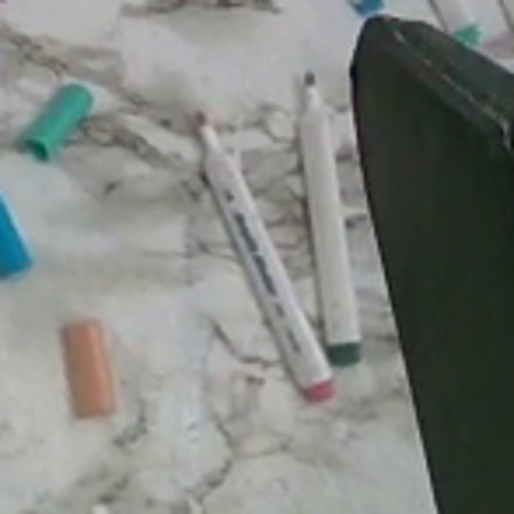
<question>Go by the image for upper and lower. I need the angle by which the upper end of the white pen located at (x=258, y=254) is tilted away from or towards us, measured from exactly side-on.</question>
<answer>Away by 1°</answer>
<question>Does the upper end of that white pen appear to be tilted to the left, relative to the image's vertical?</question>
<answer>Yes</answer>
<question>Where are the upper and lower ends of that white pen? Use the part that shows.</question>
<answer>(x=197, y=116) and (x=321, y=400)</answer>
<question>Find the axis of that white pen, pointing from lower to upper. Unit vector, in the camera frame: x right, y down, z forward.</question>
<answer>(-0.39, -0.92, 0.02)</answer>
